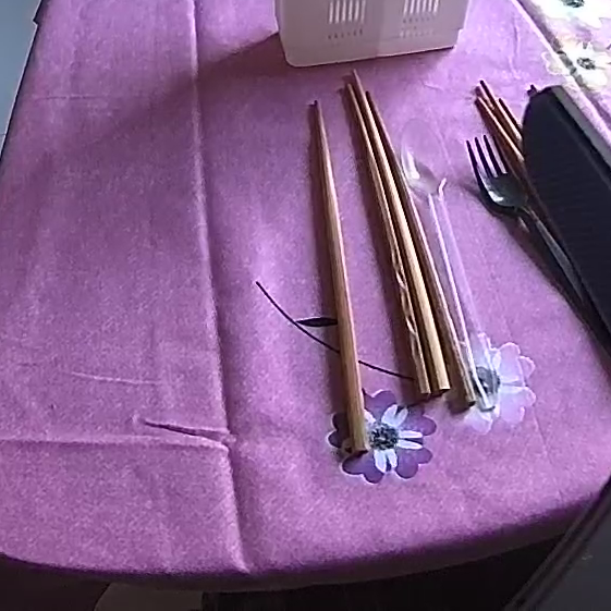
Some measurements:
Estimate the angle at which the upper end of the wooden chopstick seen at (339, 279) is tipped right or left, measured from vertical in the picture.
7 degrees left.
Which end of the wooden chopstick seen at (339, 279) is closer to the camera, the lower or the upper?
The lower end.
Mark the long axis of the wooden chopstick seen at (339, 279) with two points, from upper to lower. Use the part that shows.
(316, 101) and (358, 453)
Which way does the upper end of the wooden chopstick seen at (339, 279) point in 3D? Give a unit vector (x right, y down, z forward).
x=-0.07, y=-0.87, z=0.48
